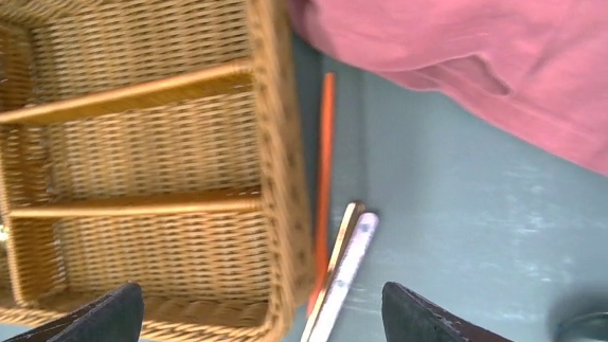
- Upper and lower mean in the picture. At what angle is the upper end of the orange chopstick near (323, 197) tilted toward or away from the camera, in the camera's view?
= toward by 5 deg
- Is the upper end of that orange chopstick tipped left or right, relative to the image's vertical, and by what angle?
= right by 3 deg
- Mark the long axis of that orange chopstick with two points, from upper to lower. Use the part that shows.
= (329, 72) and (317, 315)
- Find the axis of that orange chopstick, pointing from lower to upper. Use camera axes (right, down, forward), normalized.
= [0.03, -1.00, -0.03]
